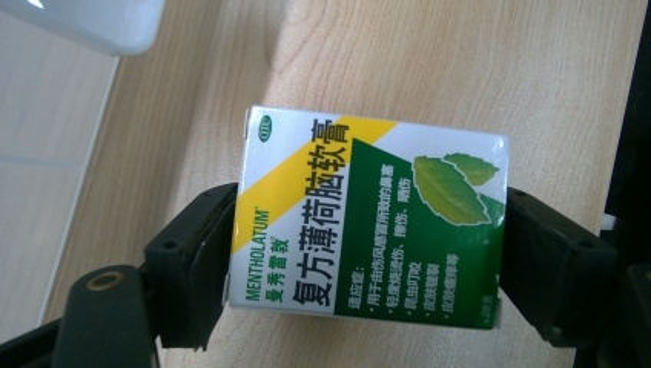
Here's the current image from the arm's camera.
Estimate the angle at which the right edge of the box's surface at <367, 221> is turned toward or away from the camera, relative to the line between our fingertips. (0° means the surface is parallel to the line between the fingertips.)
away from the camera by 2 degrees

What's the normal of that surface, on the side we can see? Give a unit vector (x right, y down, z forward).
(0.03, -0.06, -1.00)

